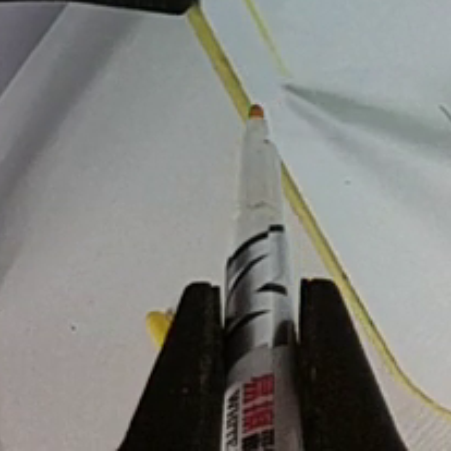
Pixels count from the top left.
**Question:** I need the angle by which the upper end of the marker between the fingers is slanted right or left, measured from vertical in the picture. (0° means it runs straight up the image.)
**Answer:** Right by 1 degree

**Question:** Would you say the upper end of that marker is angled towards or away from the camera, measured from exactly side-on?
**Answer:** Away

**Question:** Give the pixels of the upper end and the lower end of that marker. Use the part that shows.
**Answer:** (262, 105) and (258, 450)

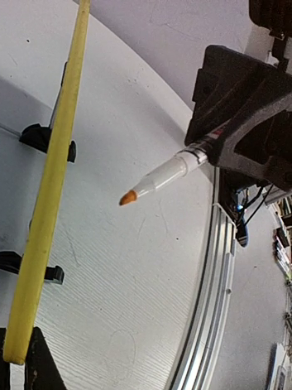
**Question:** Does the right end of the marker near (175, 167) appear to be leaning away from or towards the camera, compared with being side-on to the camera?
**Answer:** Away

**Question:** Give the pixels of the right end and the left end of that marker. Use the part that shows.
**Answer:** (230, 126) and (120, 205)

